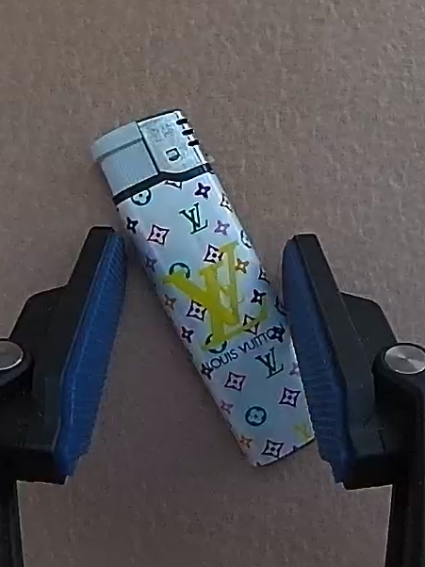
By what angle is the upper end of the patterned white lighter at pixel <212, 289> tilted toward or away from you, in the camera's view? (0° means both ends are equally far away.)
5° toward
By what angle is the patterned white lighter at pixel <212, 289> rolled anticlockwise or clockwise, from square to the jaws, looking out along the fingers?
28° anticlockwise
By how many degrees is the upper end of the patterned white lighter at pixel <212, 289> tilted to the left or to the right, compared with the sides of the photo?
25° left
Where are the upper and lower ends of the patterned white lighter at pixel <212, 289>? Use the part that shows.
<136, 119> and <292, 455>
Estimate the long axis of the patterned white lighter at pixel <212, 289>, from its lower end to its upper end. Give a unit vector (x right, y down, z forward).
[-0.41, -0.91, -0.07]
